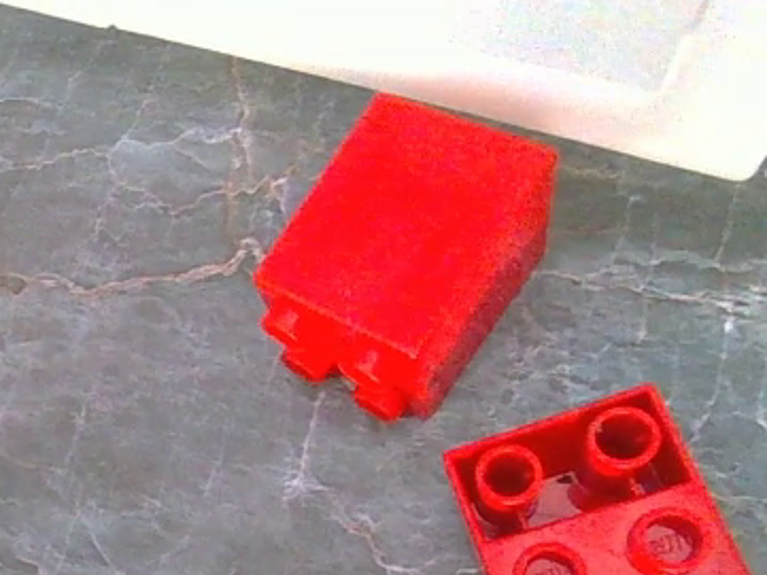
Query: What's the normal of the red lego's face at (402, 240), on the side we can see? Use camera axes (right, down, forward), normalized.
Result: x=-0.12, y=-0.43, z=-0.89
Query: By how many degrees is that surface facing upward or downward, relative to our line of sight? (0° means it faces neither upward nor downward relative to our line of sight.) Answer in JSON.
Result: {"direction": "up", "degrees": 28}
